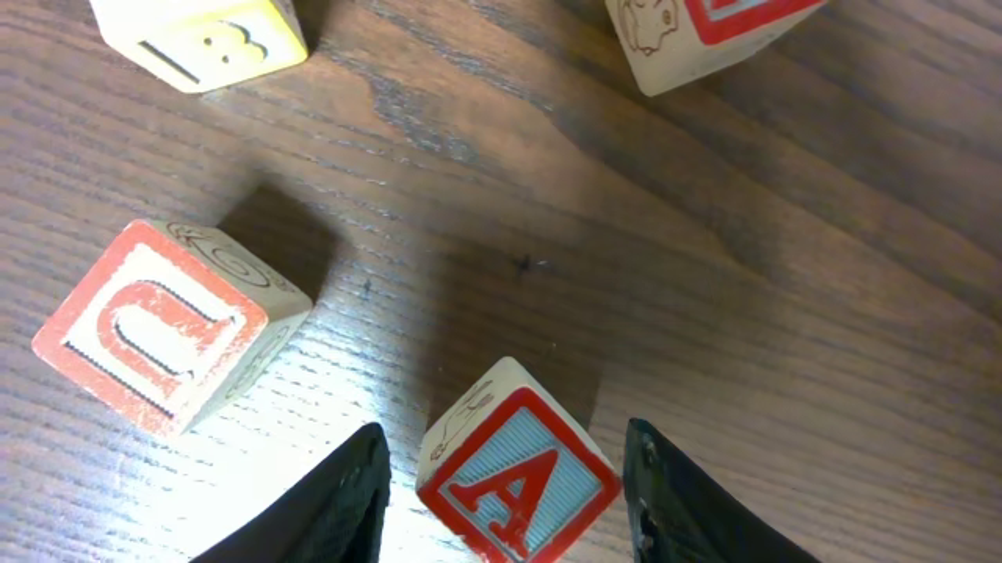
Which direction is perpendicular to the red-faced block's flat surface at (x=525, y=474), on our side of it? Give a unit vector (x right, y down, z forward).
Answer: [0.04, -0.06, -1.00]
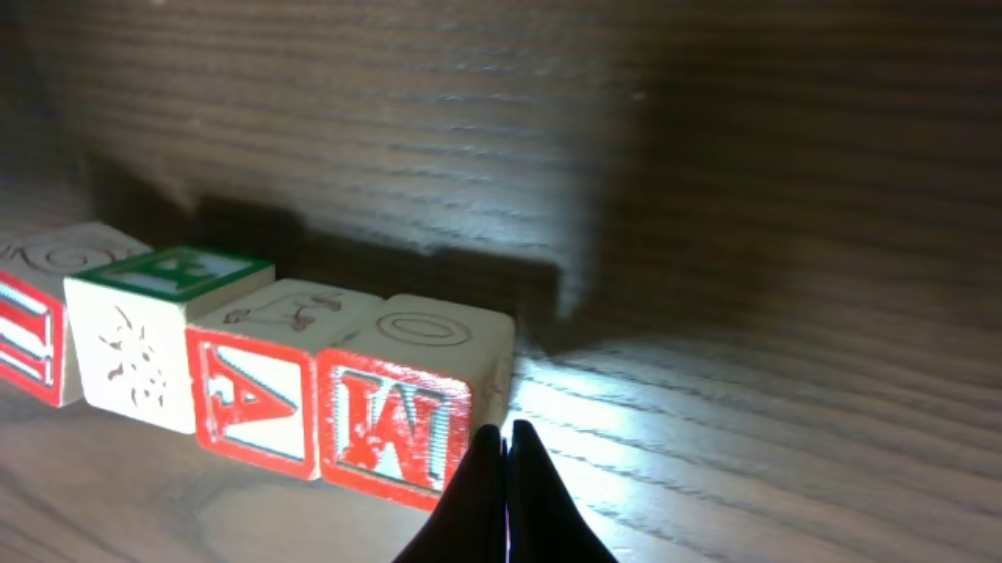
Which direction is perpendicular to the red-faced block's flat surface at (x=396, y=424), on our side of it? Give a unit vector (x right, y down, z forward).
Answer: [-0.24, 0.25, -0.94]
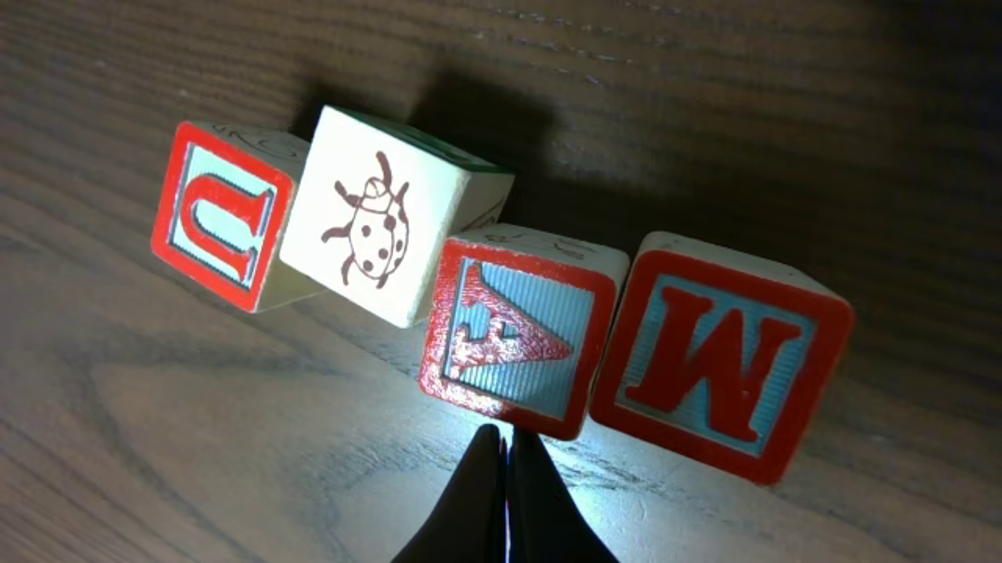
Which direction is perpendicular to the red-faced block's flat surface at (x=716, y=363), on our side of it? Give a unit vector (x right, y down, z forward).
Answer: [-0.30, 0.16, -0.94]
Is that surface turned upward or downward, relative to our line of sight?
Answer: down
